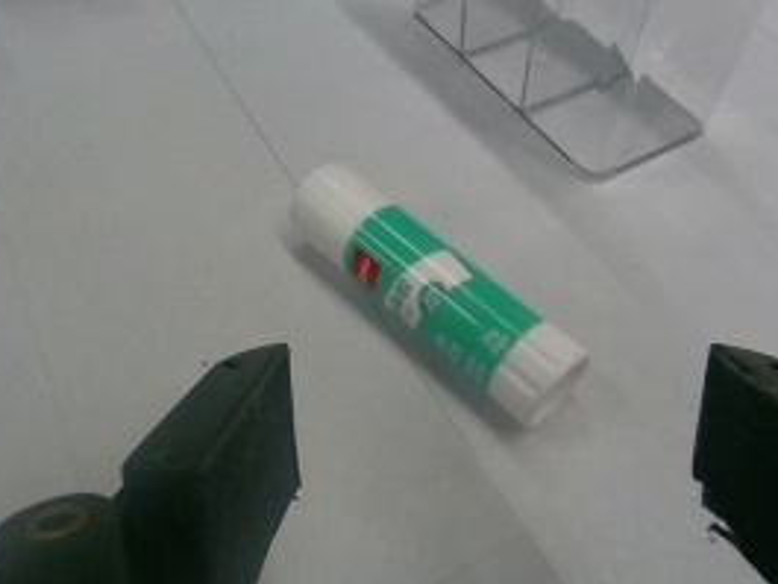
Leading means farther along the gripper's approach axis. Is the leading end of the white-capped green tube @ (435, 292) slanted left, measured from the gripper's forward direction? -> yes
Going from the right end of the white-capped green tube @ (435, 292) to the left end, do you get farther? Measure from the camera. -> yes
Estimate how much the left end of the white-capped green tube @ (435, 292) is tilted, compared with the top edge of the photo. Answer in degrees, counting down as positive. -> -38
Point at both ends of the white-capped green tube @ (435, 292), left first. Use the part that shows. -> (300, 186) and (566, 396)
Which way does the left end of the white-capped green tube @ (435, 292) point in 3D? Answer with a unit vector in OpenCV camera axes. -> (-0.69, -0.56, 0.46)
